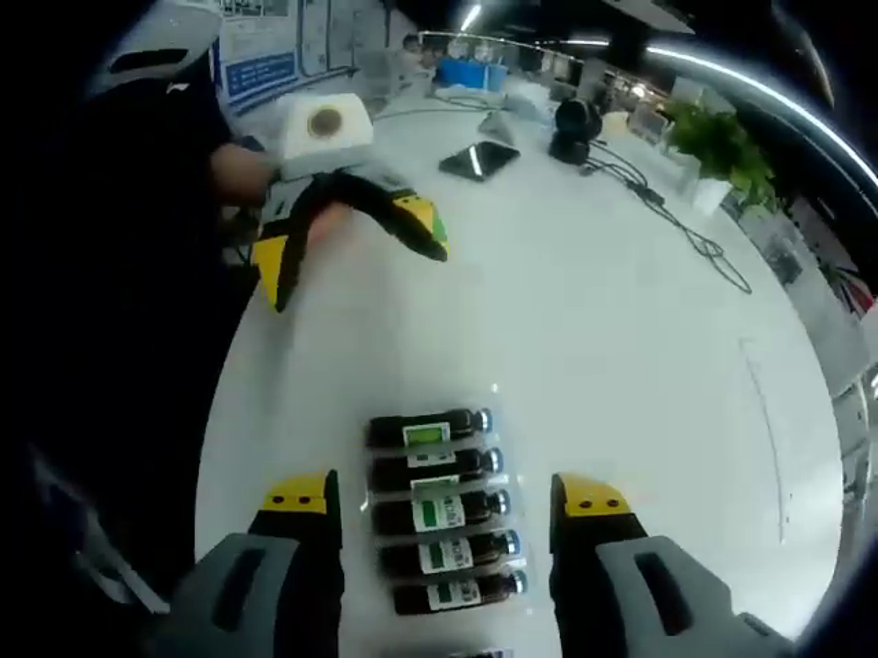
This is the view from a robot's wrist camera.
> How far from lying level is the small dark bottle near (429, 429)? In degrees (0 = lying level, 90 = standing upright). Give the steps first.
Ends: right (491, 419); left (366, 435)
Axis, left to right (right, down, forward): [0.99, -0.09, 0.15]
Up: [0.07, -0.58, -0.81]
Result: 0 degrees
